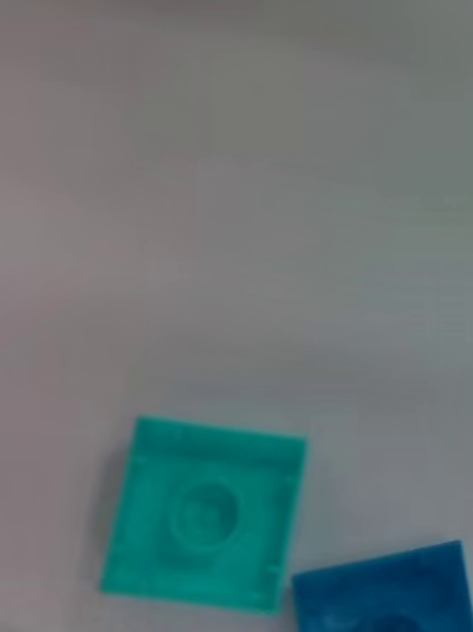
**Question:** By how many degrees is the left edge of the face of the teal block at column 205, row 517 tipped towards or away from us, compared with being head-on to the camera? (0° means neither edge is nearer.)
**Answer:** 8 degrees away from us

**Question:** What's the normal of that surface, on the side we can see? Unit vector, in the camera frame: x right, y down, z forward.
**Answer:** (-0.11, -0.20, -0.97)

